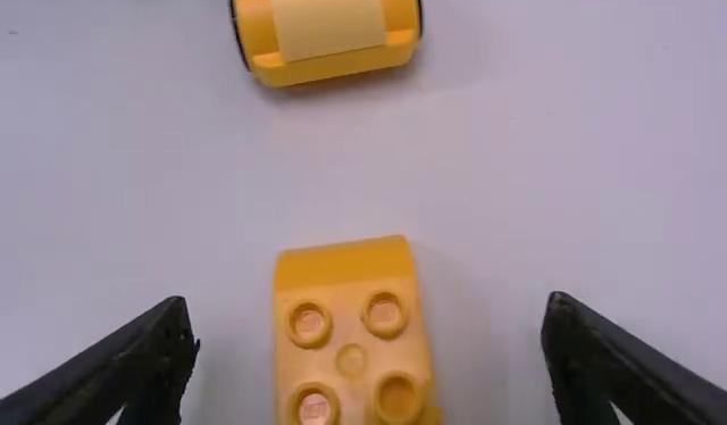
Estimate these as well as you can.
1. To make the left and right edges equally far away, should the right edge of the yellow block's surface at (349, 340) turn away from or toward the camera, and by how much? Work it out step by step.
Normal (right, down, forward): (-0.04, -0.44, -0.90)
Result: Turn it 4 degrees away from the camera
